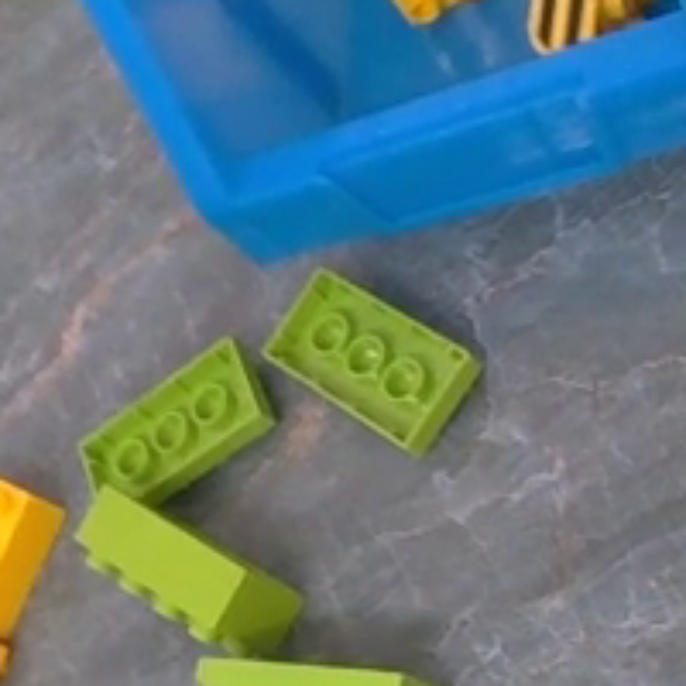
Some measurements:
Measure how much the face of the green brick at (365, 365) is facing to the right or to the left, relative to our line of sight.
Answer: 33° left
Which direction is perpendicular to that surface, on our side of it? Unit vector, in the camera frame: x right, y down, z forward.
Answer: x=-0.53, y=-0.31, z=-0.79
